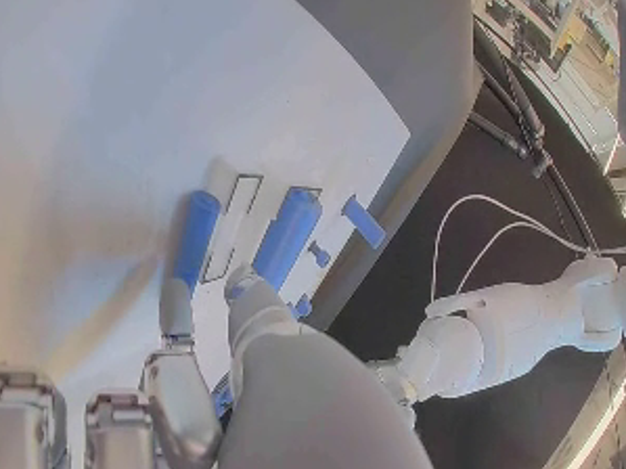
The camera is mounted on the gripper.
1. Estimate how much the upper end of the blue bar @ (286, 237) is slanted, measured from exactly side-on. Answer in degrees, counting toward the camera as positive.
23
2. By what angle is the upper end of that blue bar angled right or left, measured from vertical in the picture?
29° right
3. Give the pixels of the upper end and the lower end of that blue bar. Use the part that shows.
(310, 194) and (263, 279)
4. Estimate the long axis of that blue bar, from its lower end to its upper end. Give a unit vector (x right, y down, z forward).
x=0.57, y=-0.75, z=-0.32
